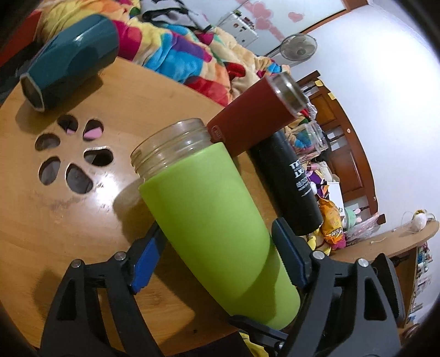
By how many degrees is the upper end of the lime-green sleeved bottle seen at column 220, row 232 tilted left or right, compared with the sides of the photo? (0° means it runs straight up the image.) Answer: 32 degrees left.
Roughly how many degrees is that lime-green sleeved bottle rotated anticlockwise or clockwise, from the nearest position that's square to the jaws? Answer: 30 degrees anticlockwise.
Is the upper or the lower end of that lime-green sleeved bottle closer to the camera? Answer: Upper.
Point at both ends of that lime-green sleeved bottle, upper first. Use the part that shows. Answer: column 162, row 129 and column 284, row 326
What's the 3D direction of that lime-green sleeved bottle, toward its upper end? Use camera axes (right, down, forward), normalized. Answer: [-0.48, -0.87, -0.07]
